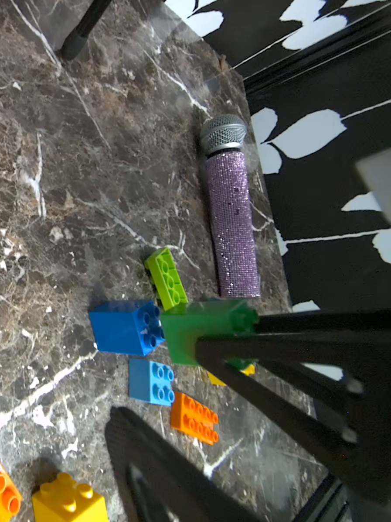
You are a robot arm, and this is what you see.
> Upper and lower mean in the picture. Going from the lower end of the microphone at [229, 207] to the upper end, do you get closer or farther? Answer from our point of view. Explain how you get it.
Ends: upper [221, 115]; lower [238, 297]
Axis, lower to upper (right, down, forward): (-0.05, -0.99, 0.15)
Result: farther
